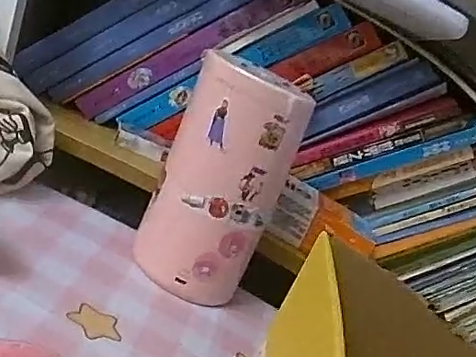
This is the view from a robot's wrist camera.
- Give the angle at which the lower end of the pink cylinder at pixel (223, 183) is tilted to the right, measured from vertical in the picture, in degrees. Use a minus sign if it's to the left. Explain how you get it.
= Ends: lower (176, 295); upper (263, 69)
Result: -21
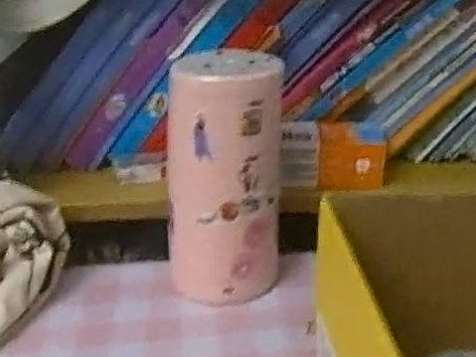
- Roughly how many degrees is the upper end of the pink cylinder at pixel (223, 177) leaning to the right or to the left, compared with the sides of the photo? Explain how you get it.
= Ends: upper (226, 50); lower (229, 304)
Result: 1 degree left
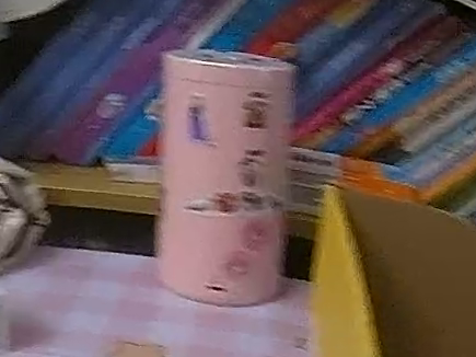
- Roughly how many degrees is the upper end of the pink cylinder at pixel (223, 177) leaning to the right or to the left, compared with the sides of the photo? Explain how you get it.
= Ends: upper (225, 51); lower (217, 303)
Result: 2 degrees right
